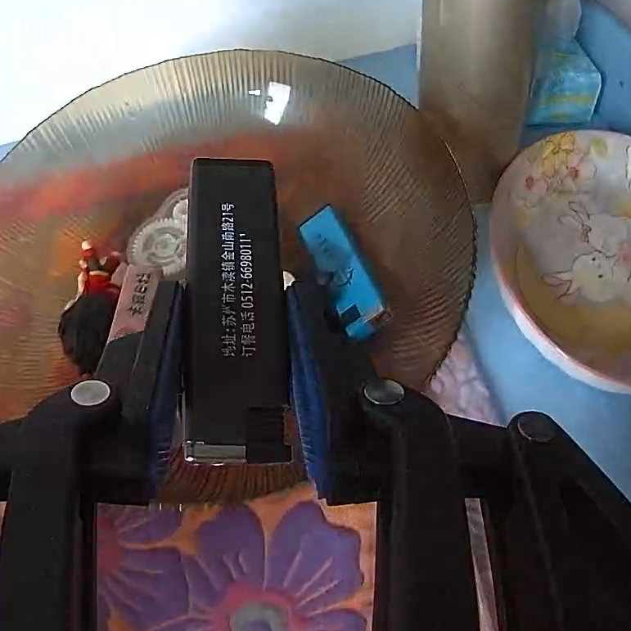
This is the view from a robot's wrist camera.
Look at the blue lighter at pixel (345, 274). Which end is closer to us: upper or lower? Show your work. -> Ends: upper (313, 213); lower (375, 335)
Axis, lower to upper (right, down, forward): x=-0.31, y=-0.75, z=0.59
Result: lower
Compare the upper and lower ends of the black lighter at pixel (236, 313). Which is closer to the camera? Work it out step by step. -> Ends: lower (240, 467); upper (231, 157)
Axis, upper to lower (right, down, forward): x=0.11, y=0.92, z=-0.37
Result: lower
